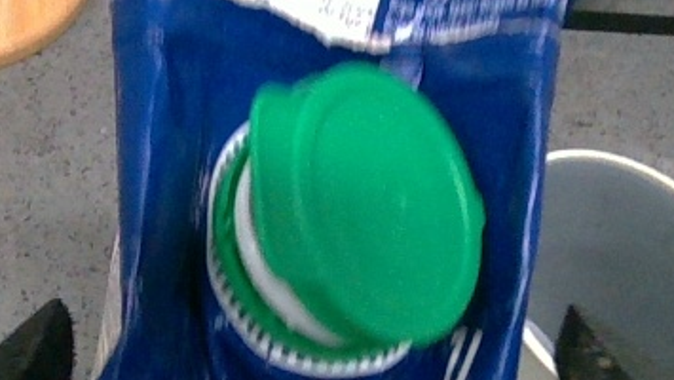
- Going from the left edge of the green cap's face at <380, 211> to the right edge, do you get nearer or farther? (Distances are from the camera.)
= farther
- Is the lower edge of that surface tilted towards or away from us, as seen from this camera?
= towards us
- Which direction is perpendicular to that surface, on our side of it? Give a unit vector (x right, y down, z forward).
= x=0.62, y=-0.26, z=-0.74
